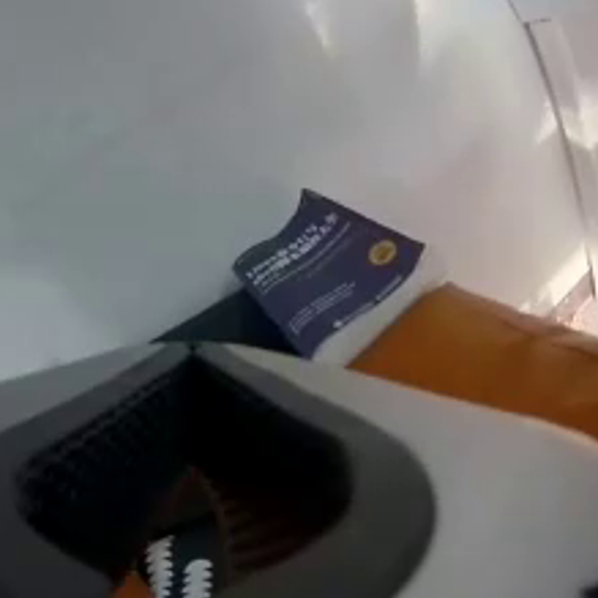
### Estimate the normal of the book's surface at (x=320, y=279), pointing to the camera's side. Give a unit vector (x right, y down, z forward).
(-0.43, -0.68, -0.60)

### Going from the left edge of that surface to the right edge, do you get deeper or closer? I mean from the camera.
closer

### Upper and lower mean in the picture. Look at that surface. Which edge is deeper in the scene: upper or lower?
the upper edge

